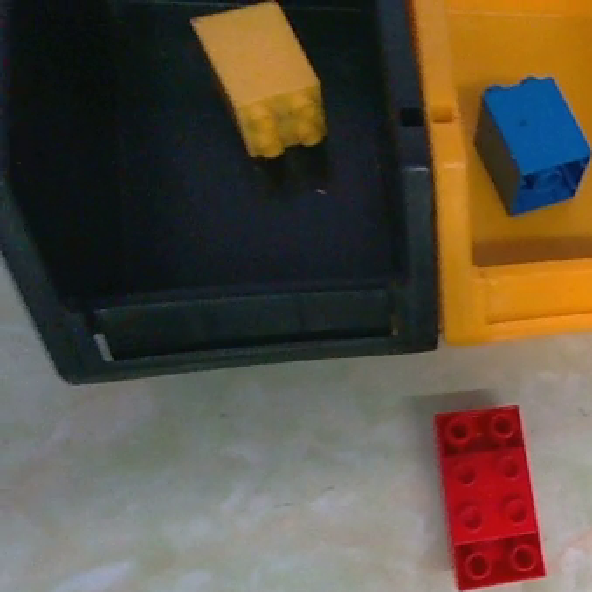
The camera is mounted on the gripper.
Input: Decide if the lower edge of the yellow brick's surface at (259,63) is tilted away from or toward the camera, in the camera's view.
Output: Toward
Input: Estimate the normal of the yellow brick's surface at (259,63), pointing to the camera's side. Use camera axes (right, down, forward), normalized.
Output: [-0.12, -0.37, -0.92]
